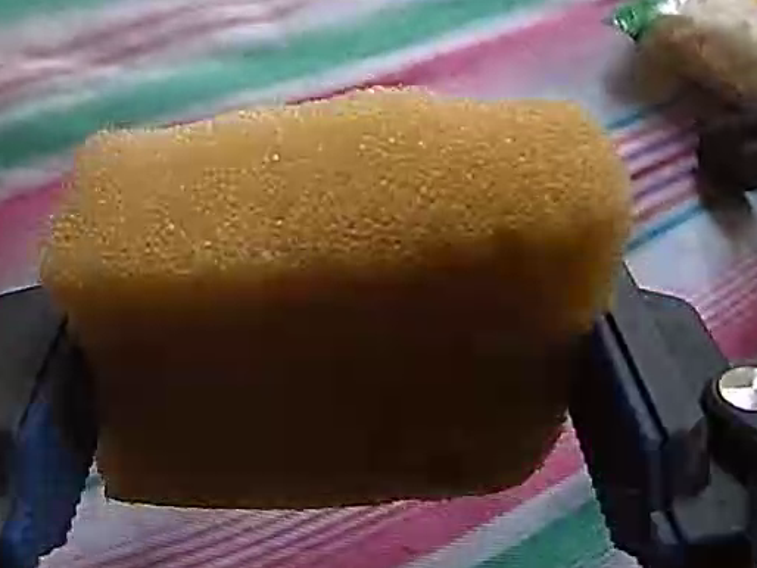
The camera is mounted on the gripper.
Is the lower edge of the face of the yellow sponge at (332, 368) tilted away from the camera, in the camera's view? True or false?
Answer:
True.
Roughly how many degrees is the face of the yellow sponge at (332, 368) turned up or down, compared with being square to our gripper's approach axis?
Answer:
Down by 7°.
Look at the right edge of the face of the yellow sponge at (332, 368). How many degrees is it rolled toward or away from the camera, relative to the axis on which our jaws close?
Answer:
Away by 2°.
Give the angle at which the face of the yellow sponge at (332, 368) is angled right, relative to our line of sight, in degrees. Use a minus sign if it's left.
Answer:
3
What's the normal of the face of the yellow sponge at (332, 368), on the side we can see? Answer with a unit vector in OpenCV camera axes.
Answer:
(0.08, 0.68, -0.73)
